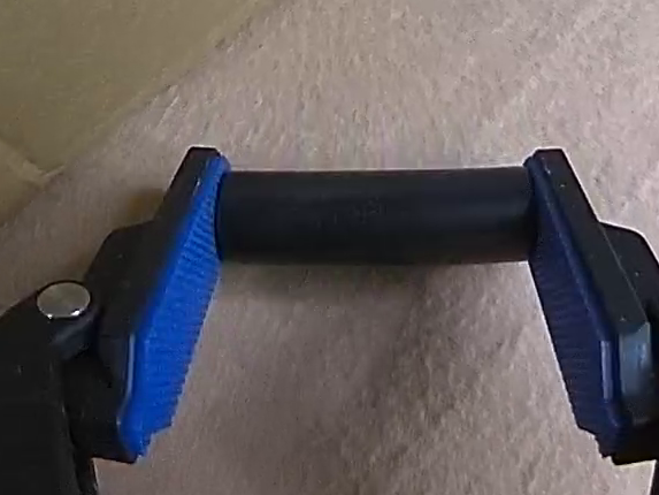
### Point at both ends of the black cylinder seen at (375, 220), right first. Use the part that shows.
(533, 210) and (216, 221)

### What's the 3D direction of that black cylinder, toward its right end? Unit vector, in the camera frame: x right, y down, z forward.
[1.00, -0.02, -0.08]

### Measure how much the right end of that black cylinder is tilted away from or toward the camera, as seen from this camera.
1° toward

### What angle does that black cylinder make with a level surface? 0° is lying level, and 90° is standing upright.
2°

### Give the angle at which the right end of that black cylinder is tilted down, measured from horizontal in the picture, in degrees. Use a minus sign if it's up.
-2

